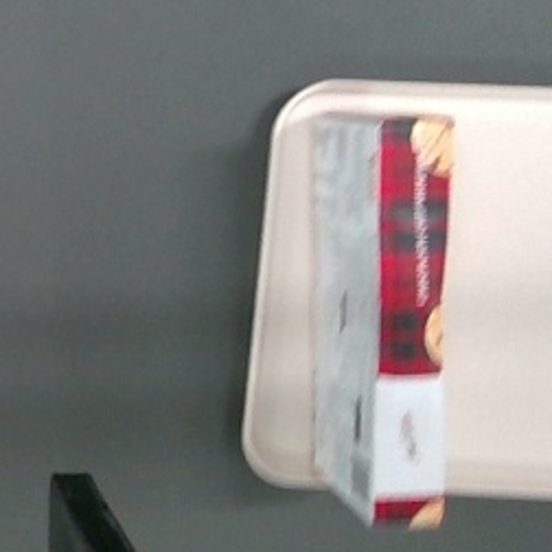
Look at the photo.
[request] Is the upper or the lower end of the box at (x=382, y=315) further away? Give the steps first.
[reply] Ends: upper (x=383, y=114); lower (x=380, y=524)
Axis, lower to upper (right, down, forward): [0.02, -0.99, -0.13]
Result: lower
